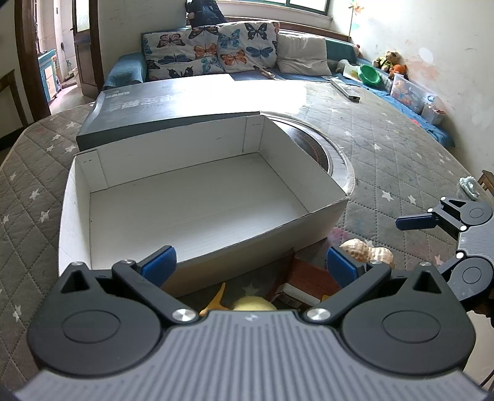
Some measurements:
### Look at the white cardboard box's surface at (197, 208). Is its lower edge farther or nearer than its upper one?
Nearer.

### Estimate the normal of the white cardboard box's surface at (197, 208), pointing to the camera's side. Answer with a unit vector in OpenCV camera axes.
x=0.09, y=-0.67, z=-0.73

